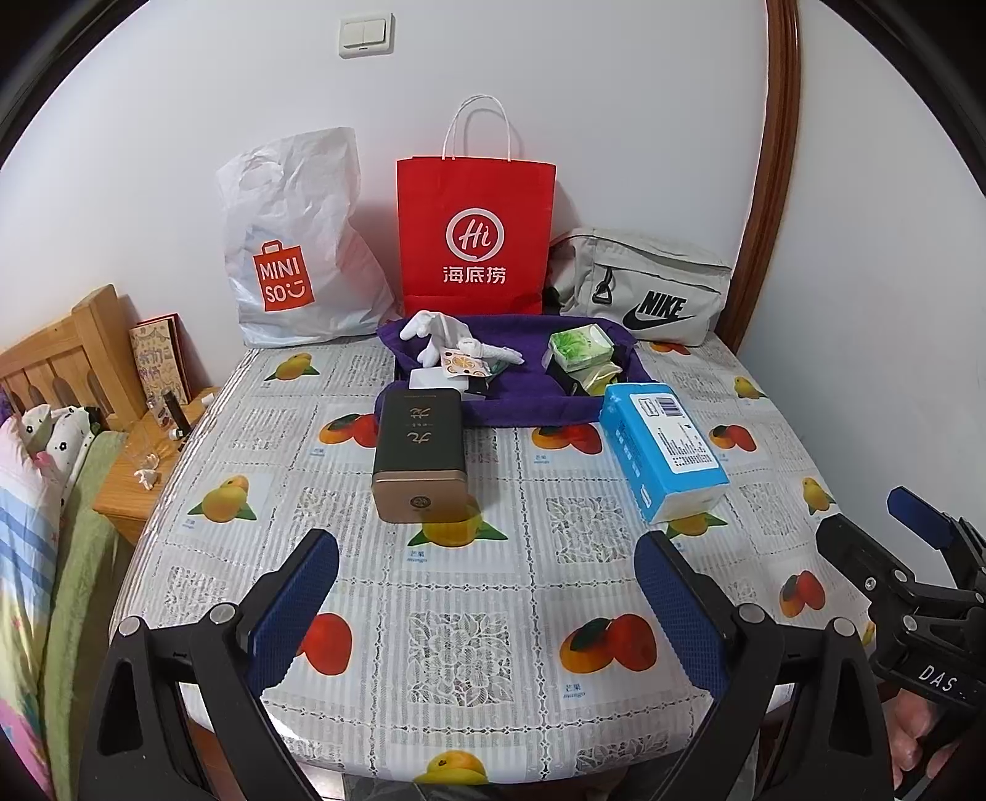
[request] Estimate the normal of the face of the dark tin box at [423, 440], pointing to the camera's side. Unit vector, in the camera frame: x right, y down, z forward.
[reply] x=0.07, y=-0.77, z=-0.64
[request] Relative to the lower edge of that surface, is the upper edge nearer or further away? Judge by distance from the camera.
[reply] Further away.
